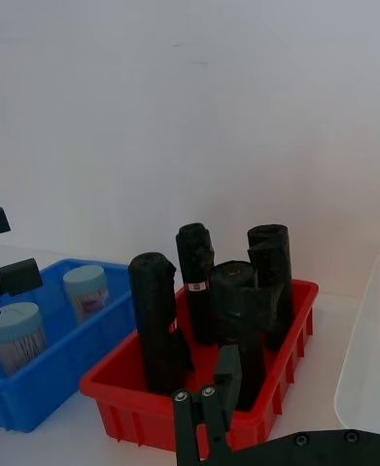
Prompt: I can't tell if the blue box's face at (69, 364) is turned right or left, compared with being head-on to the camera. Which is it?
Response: right

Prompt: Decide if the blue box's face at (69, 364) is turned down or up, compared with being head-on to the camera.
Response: down

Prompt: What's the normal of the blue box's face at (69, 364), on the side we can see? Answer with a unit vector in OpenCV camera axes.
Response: [0.85, 0.16, -0.50]

